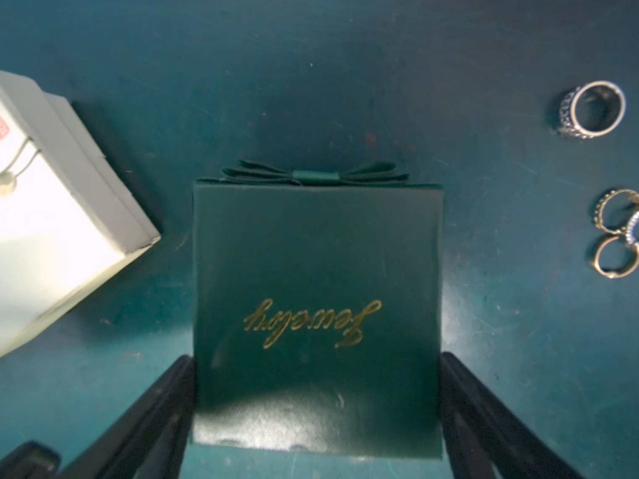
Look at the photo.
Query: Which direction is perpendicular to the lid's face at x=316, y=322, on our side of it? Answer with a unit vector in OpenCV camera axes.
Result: [0.04, 0.02, -1.00]
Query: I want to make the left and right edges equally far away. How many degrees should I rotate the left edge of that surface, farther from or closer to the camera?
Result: Turn it farther from the camera by 2 degrees.
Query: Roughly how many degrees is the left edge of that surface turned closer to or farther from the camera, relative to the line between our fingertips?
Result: 0 degrees.
